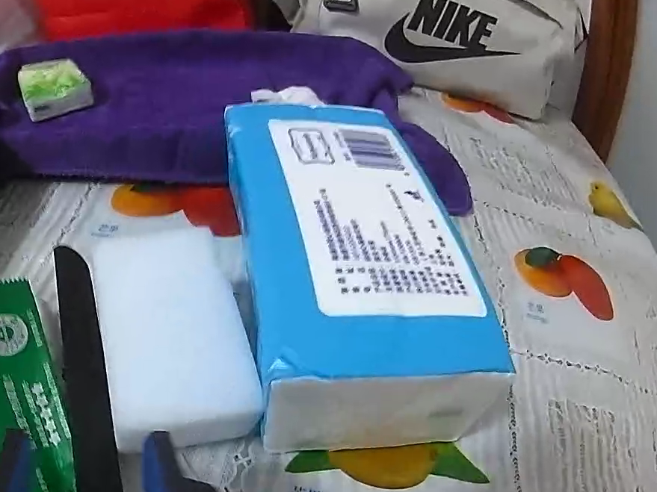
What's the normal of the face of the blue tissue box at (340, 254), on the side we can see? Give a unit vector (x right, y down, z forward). [0.17, -0.71, -0.68]
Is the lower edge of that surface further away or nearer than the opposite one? nearer
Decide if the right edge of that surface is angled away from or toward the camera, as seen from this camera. away from the camera
